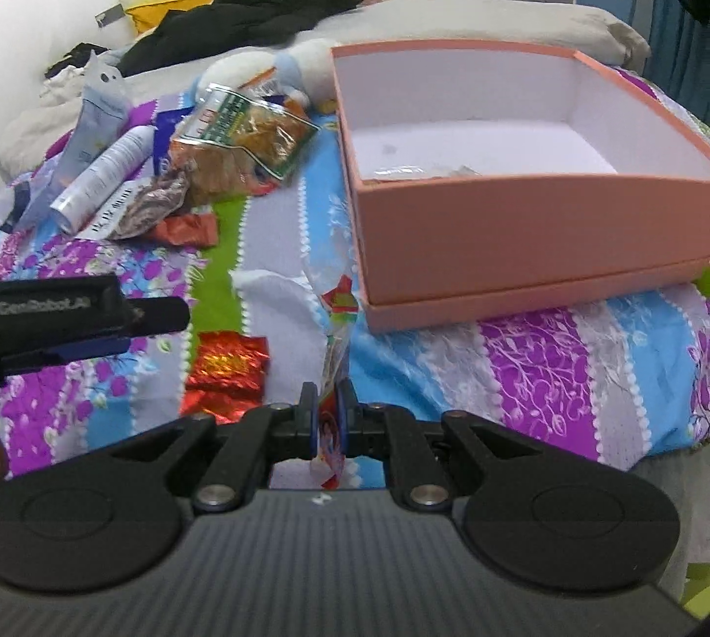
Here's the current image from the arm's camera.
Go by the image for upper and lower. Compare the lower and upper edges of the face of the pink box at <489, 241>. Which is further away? Lower.
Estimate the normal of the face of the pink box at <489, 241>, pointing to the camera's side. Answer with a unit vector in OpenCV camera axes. (0.06, 0.81, -0.58)
